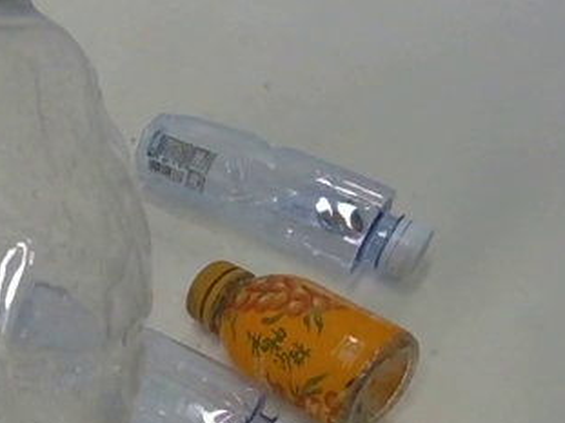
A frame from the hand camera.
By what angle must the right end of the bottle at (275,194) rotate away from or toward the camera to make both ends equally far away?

Turn it away from the camera by 8 deg.

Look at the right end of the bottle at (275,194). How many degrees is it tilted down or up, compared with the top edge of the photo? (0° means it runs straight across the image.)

Down by 22 deg.

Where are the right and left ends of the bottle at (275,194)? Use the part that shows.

(423,254) and (138,139)

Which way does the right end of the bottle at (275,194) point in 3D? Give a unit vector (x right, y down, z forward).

x=0.90, y=0.41, z=-0.11

